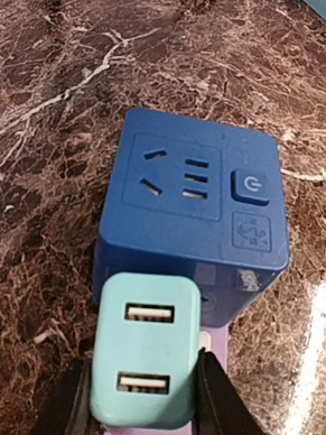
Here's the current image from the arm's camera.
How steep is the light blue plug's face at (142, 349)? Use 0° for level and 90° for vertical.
6°

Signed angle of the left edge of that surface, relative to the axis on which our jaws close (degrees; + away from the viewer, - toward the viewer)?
-2

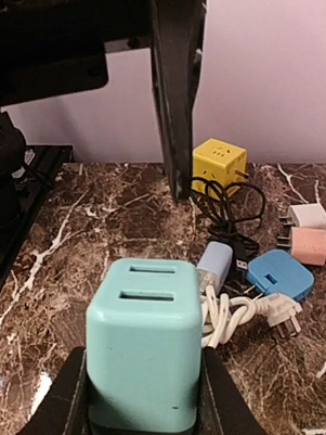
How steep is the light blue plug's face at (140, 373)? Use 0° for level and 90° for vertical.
61°

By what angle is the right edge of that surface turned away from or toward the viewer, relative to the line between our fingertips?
4° toward the viewer

